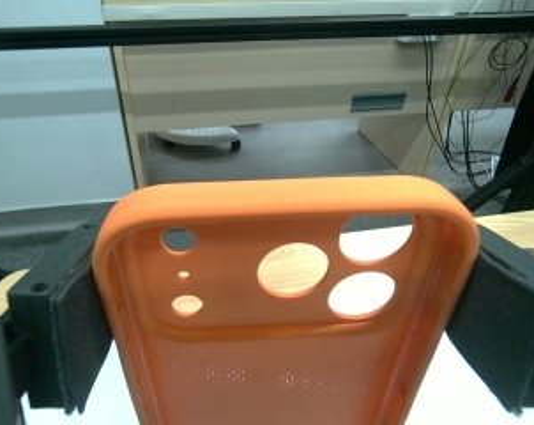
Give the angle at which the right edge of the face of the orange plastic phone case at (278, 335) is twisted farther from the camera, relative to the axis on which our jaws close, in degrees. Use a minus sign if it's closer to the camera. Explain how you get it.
Normal (right, down, forward): [0.11, 0.47, -0.87]
Line between the fingertips: [1.00, 0.01, 0.08]
Result: 2
